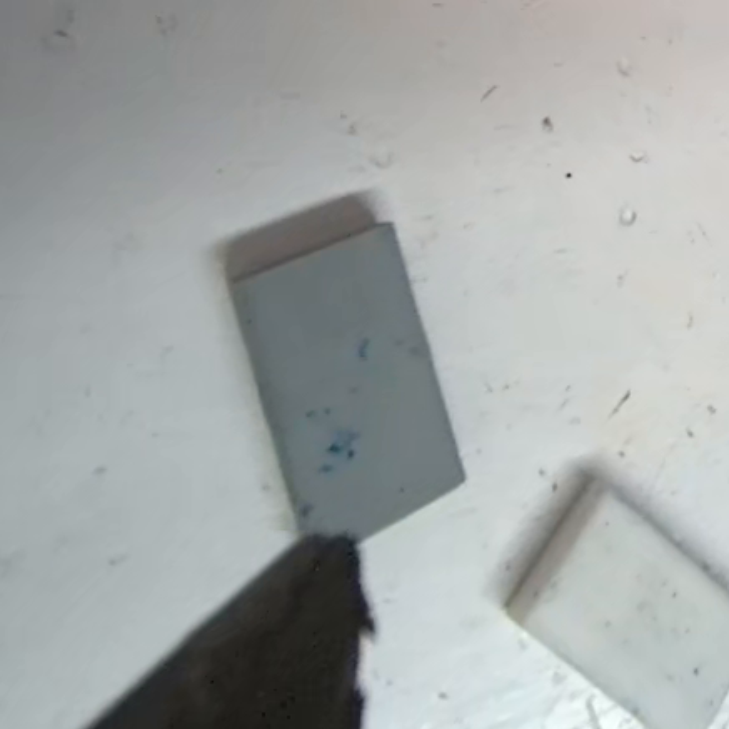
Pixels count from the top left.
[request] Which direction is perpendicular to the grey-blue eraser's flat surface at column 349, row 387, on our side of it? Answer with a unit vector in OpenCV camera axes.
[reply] (0.25, 0.09, -0.96)
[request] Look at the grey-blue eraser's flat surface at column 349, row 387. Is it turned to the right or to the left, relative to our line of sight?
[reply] Right.
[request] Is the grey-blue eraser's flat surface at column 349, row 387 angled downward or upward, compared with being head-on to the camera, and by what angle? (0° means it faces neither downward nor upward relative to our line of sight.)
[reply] 6 degrees down.
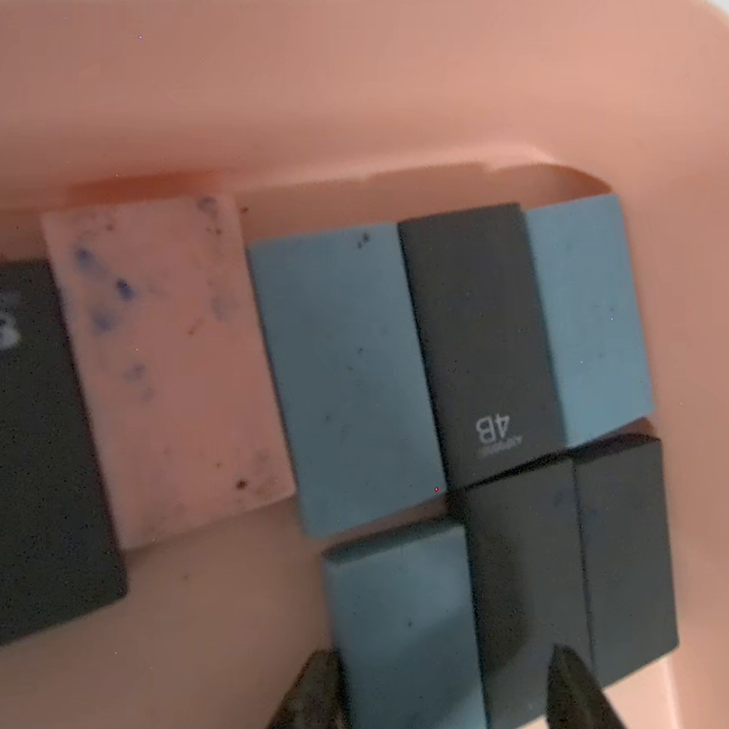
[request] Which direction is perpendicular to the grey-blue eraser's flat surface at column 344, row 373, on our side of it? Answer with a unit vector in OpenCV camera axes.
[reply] (0.28, 0.01, -0.96)
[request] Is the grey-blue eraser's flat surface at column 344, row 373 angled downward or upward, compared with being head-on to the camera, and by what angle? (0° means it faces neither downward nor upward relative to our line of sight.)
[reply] 1 degree down.
